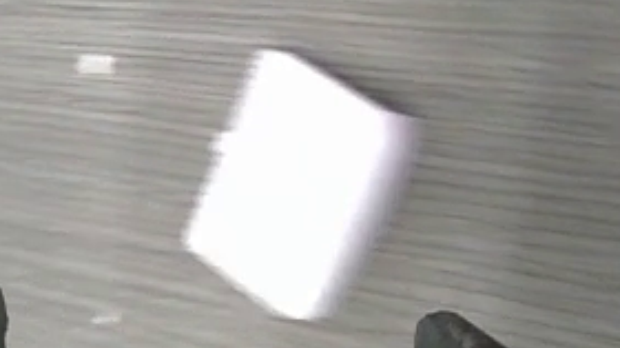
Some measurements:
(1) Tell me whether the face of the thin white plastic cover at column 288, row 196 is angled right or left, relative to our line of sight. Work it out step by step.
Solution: Normal (right, down, forward): (-0.47, 0.14, -0.87)
Result: left
